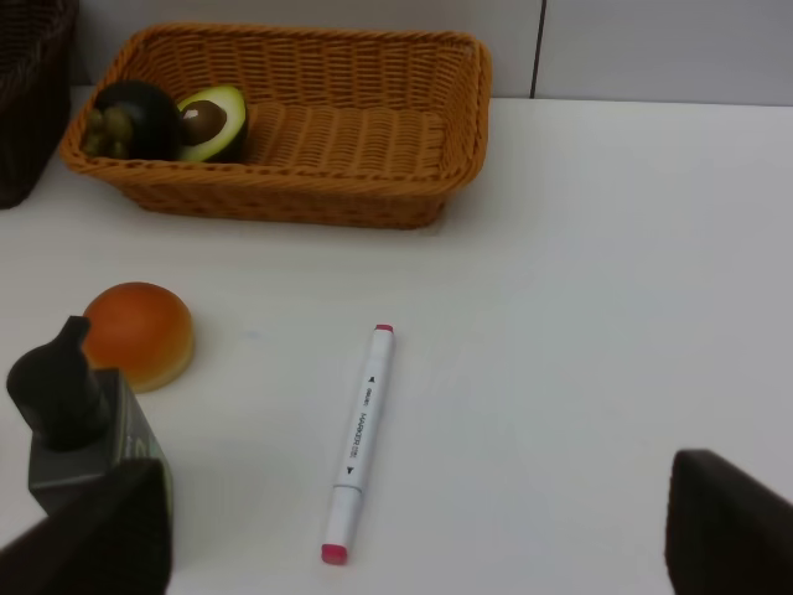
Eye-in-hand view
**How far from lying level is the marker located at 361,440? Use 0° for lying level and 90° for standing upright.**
3°

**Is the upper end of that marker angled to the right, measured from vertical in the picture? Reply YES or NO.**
YES

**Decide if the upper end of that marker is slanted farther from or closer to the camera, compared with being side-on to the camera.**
Farther

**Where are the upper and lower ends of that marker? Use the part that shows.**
387,325 and 332,564

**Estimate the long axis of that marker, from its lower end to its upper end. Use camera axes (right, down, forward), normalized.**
x=0.16, y=-0.70, z=0.70

